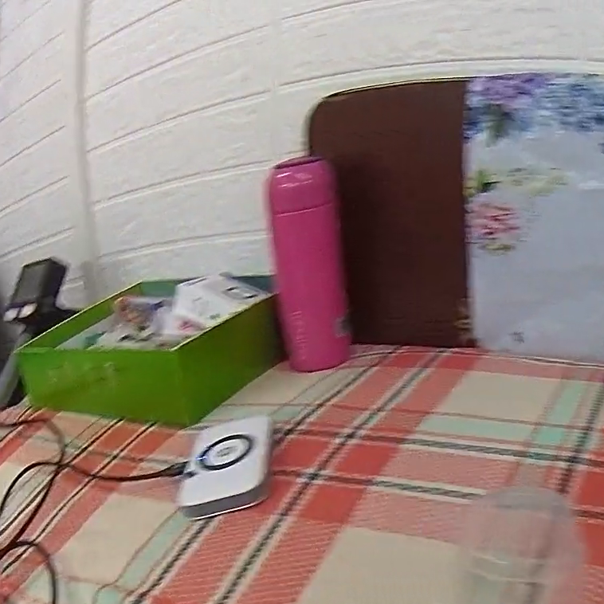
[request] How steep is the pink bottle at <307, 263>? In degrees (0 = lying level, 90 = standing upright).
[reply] 90 degrees
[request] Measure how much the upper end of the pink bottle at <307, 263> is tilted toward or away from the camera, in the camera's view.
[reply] 13 degrees toward the camera
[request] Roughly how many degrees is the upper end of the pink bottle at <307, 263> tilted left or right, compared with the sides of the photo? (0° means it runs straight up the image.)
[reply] 6 degrees left
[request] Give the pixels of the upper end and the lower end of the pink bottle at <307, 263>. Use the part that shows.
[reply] <298, 157> and <321, 370>
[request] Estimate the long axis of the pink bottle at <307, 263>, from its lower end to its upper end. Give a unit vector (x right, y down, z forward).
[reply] [-0.16, -0.95, -0.27]
